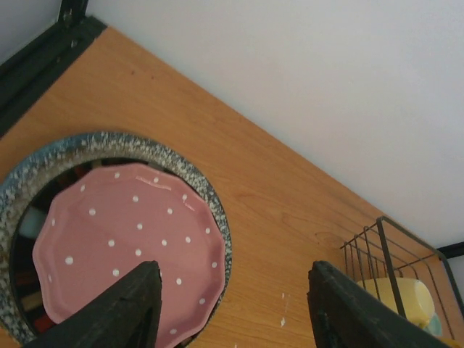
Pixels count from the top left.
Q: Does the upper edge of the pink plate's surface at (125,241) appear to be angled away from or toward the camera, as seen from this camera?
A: away from the camera
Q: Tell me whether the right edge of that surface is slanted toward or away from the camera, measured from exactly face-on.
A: away from the camera
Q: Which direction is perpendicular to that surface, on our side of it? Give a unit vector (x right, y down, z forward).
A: x=0.59, y=-0.46, z=-0.67
